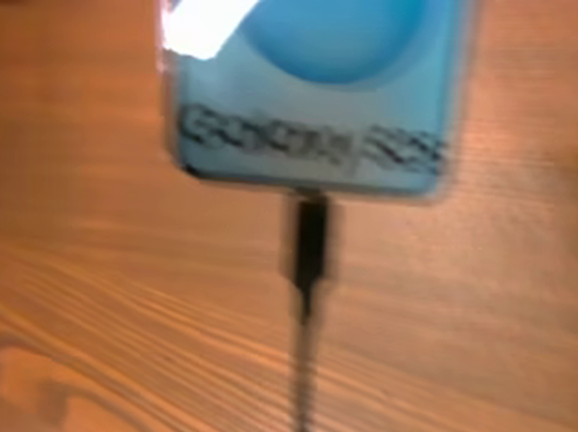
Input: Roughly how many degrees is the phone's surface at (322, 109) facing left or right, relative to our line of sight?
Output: 6° right
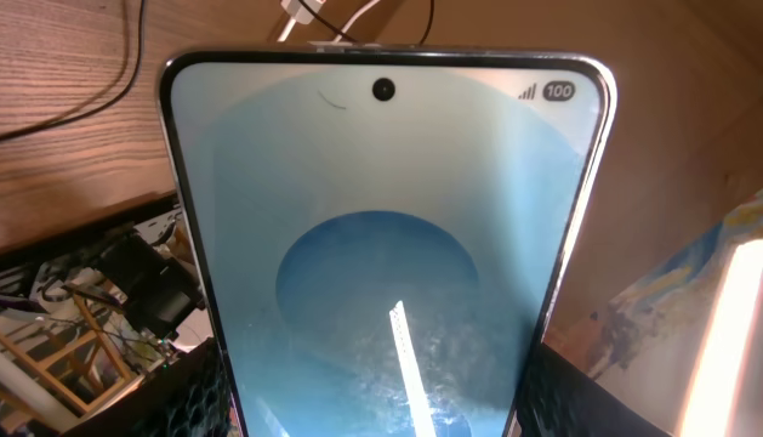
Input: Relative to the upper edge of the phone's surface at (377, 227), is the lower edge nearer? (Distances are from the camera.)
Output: no
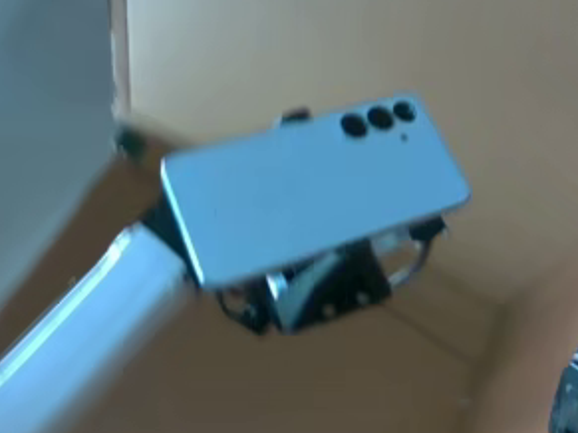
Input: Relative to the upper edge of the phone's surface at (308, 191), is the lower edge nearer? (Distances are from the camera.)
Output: yes
